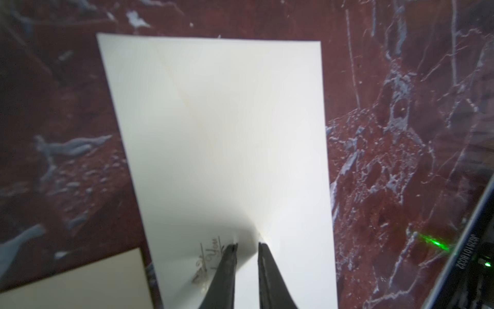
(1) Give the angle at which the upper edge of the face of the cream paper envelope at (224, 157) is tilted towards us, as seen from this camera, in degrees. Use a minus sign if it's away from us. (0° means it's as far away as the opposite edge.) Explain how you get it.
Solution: Normal (right, down, forward): [0.37, 0.10, -0.92]
Result: 7
